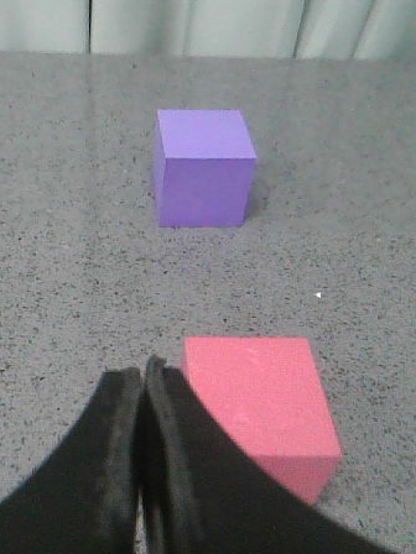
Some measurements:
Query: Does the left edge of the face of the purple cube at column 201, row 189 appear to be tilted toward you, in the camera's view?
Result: Yes
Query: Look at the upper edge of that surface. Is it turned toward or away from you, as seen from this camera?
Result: Toward me
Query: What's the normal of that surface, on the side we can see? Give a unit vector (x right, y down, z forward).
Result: x=0.13, y=0.72, z=-0.69
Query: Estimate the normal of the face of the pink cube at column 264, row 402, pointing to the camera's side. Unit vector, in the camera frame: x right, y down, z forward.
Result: x=0.12, y=-0.70, z=-0.71
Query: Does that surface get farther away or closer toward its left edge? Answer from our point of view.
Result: Closer
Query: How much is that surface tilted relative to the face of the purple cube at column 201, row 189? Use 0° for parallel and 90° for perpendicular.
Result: 90°
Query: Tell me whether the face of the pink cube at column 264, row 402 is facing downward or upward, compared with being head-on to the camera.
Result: Upward
